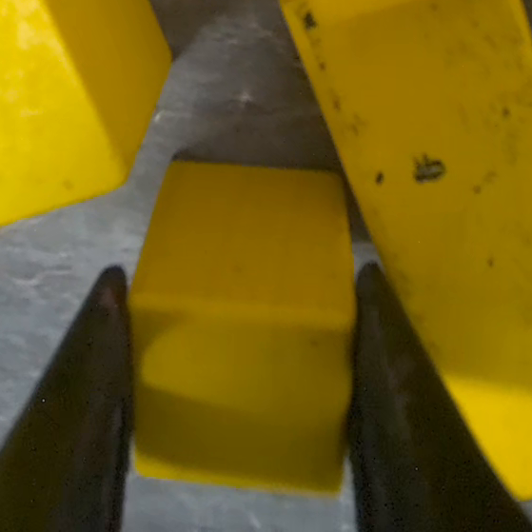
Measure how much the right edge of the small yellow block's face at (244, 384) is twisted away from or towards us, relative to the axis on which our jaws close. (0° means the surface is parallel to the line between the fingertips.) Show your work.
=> Normal (right, down, forward): [-0.05, 0.63, -0.78]
Line between the fingertips: [1.00, 0.00, 0.05]
Result: Towards us by 5 degrees.
